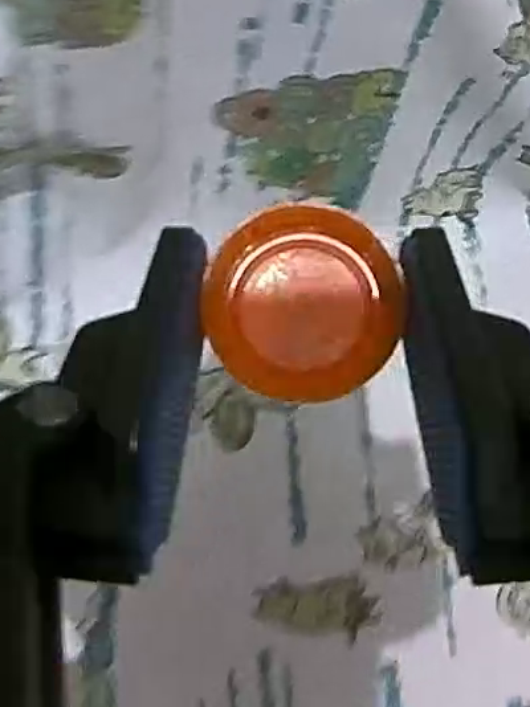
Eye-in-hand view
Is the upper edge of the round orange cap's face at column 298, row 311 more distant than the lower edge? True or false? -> False.
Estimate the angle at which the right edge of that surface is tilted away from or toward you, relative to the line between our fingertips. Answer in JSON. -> {"direction": "toward", "degrees": 4}
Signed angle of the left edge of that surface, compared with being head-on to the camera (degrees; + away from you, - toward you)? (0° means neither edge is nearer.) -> 3
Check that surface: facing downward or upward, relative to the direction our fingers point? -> Up.
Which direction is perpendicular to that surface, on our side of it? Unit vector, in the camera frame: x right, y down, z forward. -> [-0.10, 0.19, -0.98]
